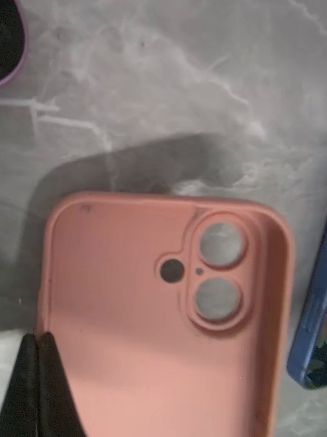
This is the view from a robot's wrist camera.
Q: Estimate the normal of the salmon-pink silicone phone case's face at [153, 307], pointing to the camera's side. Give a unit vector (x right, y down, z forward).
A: [0.51, 0.27, -0.82]
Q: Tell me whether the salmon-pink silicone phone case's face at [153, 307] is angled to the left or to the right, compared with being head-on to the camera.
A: Right
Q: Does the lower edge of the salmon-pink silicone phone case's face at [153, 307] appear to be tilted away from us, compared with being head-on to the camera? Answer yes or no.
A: Yes
